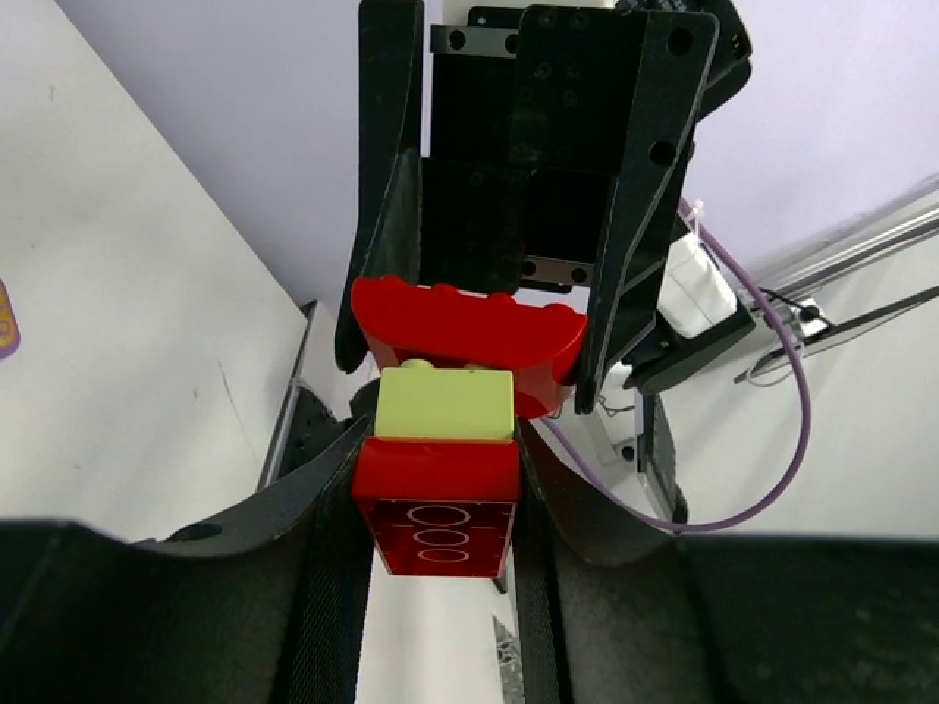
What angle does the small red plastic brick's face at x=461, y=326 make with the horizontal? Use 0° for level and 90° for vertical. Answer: 73°
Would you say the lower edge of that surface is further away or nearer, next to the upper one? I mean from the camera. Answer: Nearer
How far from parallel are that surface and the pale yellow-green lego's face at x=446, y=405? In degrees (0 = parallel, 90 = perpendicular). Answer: 6°
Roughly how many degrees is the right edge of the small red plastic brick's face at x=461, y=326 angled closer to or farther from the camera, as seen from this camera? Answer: Closer by 6°
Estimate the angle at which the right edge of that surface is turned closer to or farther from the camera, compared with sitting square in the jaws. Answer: Closer by 5°
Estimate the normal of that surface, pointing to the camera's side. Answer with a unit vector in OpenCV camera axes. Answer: x=-0.08, y=-0.49, z=-0.87
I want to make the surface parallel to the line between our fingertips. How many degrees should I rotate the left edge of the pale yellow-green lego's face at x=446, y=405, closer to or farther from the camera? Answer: Turn it farther from the camera by 1°
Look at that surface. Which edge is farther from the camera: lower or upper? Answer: Upper
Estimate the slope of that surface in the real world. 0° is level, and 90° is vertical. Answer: 67°
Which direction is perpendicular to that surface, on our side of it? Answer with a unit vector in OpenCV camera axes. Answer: x=0.02, y=-0.50, z=-0.87
